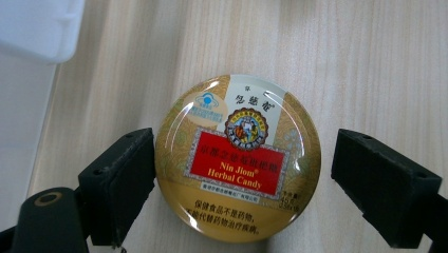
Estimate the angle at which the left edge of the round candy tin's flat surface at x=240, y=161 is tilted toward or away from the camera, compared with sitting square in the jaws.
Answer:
Toward the camera by 3°
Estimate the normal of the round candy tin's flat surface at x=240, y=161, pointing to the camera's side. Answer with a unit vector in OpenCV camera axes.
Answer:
(0.06, -0.11, -0.99)
